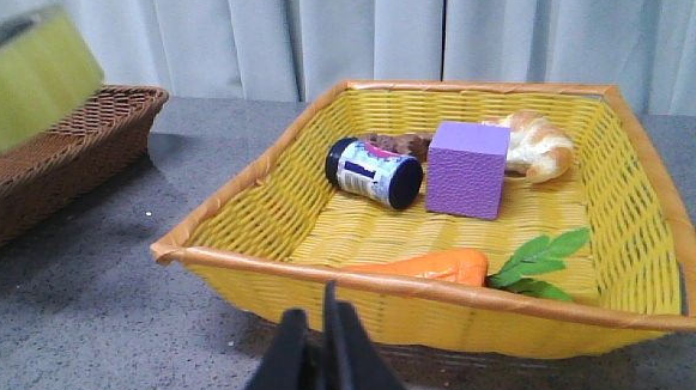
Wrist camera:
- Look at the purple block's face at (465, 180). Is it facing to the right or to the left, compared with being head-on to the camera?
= Left.
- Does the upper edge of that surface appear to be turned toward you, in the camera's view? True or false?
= True.
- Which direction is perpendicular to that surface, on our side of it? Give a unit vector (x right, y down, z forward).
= x=-0.30, y=0.49, z=-0.82
